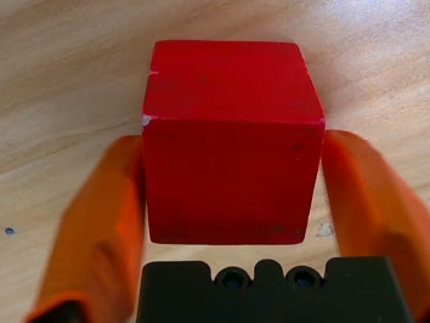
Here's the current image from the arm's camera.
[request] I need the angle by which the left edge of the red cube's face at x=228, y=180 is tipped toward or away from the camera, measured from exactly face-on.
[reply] toward the camera by 2°
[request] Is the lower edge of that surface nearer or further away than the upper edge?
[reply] further away
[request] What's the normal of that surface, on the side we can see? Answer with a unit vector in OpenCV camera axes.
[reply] x=0.01, y=0.61, z=-0.79
